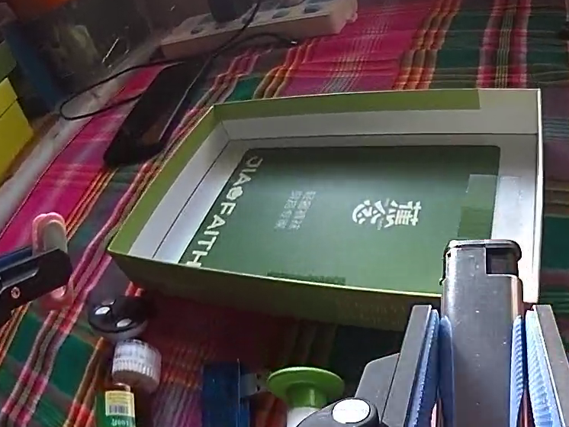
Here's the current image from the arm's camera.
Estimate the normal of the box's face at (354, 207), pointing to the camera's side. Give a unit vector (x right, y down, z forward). (-0.36, -0.67, -0.65)
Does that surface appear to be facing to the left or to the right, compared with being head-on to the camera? Left
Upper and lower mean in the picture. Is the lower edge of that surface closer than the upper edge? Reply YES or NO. YES
